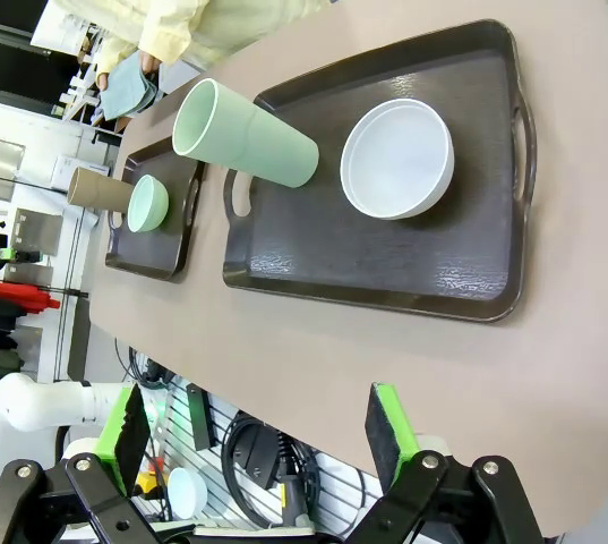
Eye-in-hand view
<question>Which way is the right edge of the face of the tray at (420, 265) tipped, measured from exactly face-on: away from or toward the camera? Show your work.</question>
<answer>Normal (right, down, forward): x=-0.68, y=-0.16, z=-0.71
Result: toward</answer>
